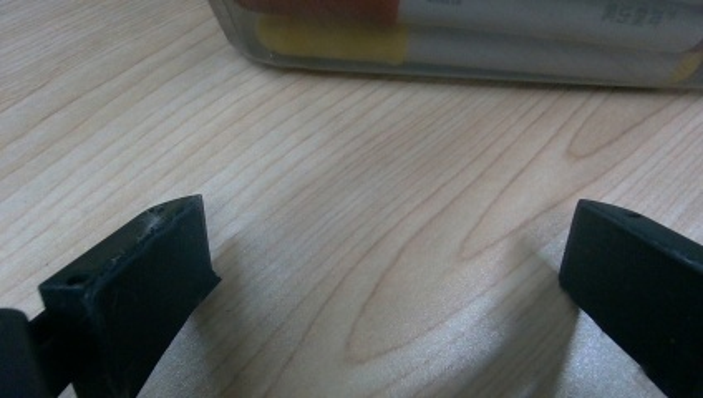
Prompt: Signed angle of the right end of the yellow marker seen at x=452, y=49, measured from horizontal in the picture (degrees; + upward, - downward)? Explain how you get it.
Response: Ends: right x=698, y=69; left x=257, y=33
Result: -5

